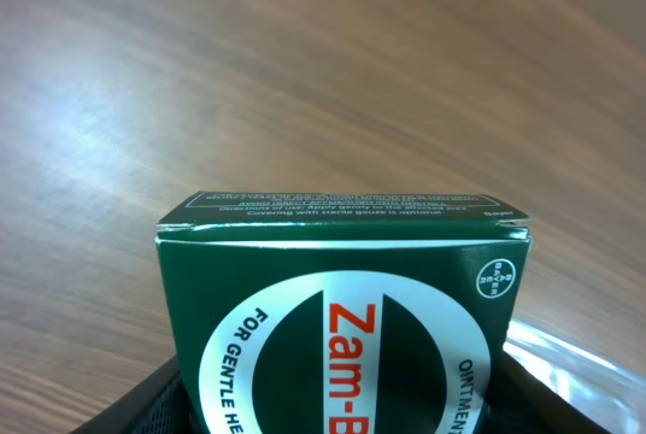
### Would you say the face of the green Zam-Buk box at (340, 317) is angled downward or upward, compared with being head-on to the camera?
downward

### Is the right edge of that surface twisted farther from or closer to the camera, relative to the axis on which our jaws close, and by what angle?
3° farther from the camera

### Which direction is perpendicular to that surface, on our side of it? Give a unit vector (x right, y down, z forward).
(-0.01, 0.31, -0.95)

